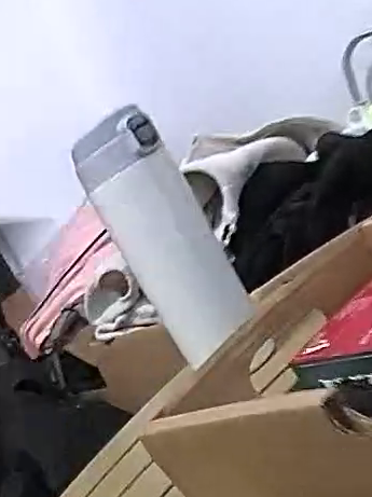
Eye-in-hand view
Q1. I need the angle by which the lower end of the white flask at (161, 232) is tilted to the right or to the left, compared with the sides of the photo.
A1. 30° right

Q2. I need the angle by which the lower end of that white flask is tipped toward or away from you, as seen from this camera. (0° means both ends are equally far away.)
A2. 6° away

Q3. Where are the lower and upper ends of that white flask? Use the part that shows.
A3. (228, 345) and (100, 119)

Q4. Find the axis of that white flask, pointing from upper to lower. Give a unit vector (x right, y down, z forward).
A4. (0.51, 0.85, 0.14)

